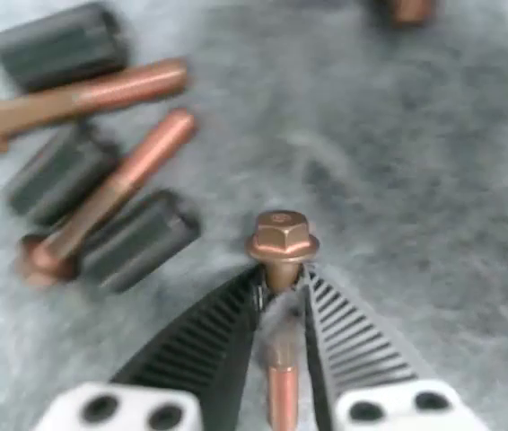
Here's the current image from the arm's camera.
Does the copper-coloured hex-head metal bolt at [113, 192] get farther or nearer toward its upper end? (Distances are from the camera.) Nearer
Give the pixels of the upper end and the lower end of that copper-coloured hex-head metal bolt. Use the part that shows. [191, 114] and [26, 280]
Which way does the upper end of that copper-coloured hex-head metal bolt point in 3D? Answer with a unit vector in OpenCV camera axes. x=0.72, y=-0.66, z=-0.22
